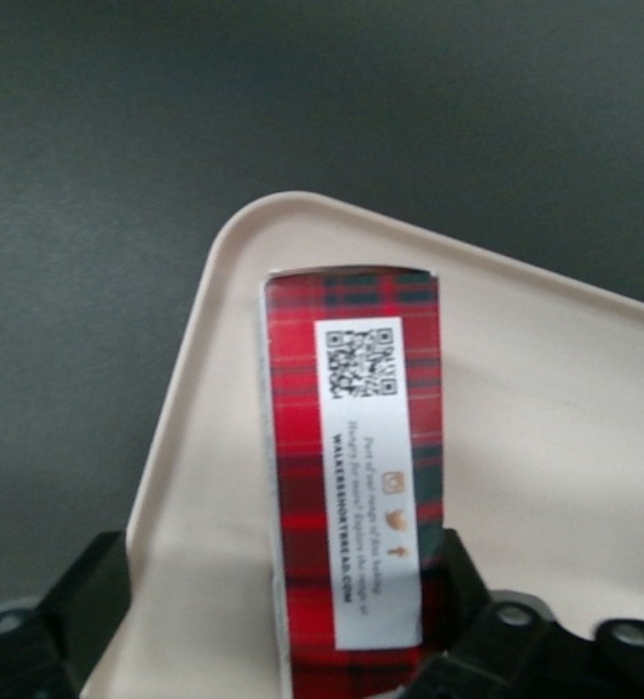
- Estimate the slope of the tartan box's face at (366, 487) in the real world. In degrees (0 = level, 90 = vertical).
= 6°
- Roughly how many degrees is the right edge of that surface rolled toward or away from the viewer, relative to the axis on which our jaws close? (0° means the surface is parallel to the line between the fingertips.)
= 1° away from the viewer
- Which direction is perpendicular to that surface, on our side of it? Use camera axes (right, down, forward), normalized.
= (0.02, 0.05, -1.00)
